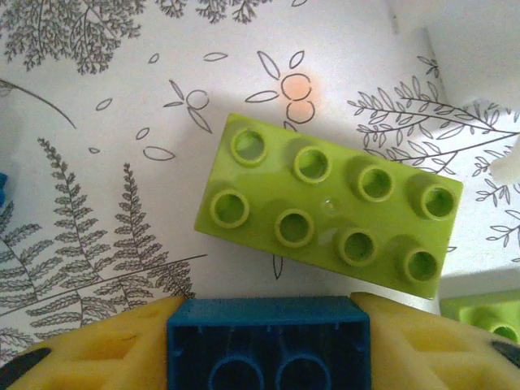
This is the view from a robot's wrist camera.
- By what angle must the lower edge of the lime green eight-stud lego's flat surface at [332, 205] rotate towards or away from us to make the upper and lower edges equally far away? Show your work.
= Normal (right, down, forward): [0.02, -0.03, -1.00]
Result: 0 deg.
